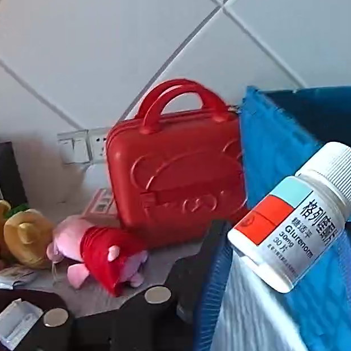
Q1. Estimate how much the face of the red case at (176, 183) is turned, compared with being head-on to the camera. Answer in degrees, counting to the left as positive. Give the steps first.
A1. Normal (right, down, forward): x=0.14, y=0.40, z=-0.91
Result: -9

